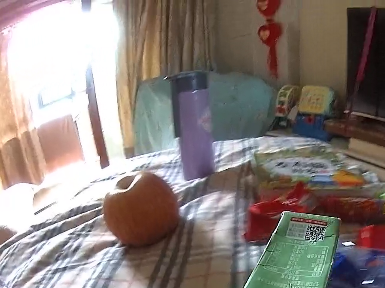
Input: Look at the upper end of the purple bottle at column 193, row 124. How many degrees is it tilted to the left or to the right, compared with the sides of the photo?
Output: Left by 7 degrees
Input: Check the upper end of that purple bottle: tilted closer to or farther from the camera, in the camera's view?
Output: Closer
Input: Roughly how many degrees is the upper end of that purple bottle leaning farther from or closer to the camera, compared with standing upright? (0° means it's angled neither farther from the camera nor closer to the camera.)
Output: Farther by 1 degree
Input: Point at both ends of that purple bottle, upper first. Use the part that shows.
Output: column 187, row 71 and column 201, row 177
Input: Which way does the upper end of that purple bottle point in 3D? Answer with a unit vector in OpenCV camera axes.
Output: x=-0.16, y=-0.96, z=-0.21
